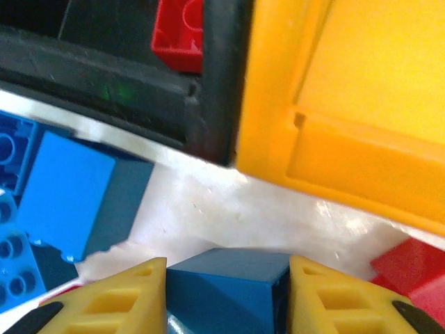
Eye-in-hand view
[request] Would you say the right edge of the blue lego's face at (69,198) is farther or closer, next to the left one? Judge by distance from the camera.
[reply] closer
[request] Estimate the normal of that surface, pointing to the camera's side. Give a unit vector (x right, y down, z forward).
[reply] (-0.18, -0.01, -0.98)
